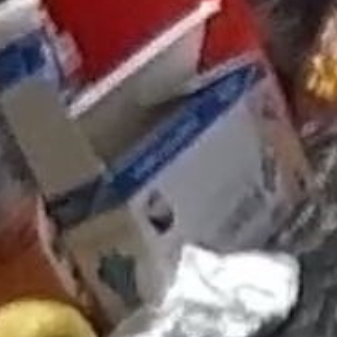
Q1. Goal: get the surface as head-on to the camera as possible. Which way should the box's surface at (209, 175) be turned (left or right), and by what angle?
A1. turn it left by 48°

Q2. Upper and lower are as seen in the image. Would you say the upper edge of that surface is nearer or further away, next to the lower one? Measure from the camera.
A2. further away

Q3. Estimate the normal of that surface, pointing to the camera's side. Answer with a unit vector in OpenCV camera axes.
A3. (0.70, -0.24, -0.67)

